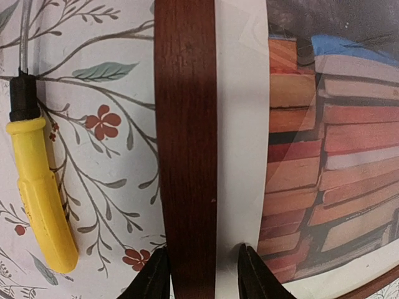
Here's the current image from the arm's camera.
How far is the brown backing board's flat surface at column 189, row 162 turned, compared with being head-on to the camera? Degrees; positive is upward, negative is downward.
-17
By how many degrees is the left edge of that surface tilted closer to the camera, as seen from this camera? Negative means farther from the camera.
4
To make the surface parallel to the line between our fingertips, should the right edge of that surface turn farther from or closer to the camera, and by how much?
turn it 7 deg closer to the camera
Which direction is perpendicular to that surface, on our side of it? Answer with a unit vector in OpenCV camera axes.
x=0.11, y=0.23, z=-0.97
